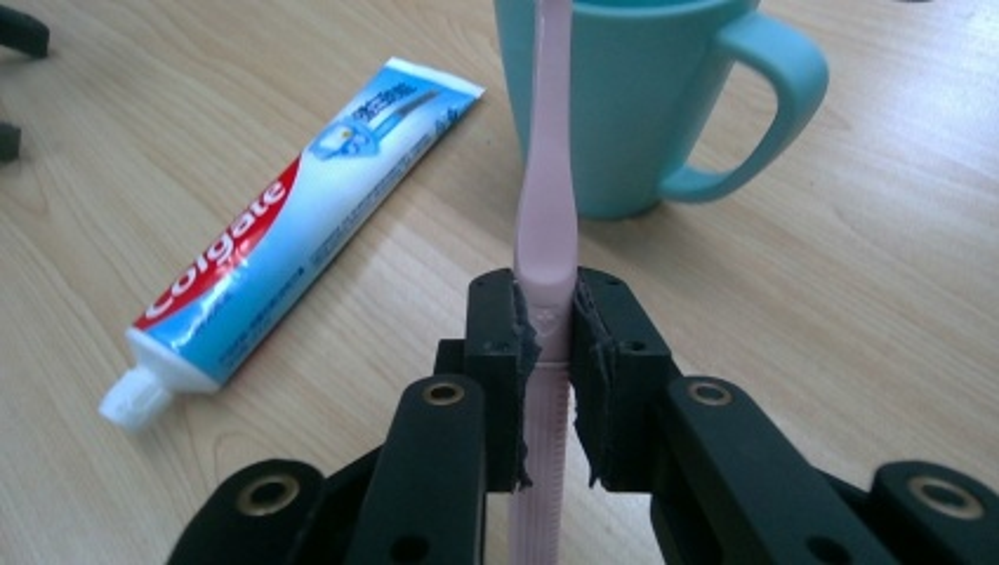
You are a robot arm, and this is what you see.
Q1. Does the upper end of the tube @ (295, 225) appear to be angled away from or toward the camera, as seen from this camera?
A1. Away.

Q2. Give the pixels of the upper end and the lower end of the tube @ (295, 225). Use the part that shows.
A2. (450, 54) and (118, 424)

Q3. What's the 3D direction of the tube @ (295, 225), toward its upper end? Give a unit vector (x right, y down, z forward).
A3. x=0.43, y=-0.75, z=0.49

